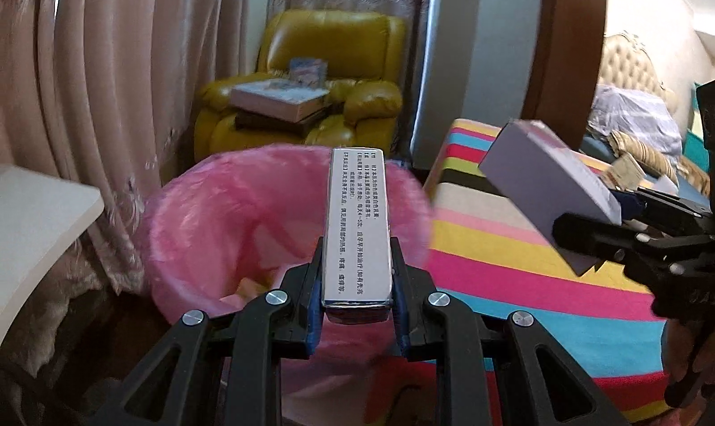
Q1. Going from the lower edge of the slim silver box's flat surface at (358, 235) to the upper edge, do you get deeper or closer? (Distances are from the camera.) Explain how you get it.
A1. Normal (right, down, forward): x=0.03, y=-0.53, z=-0.85
Result: deeper

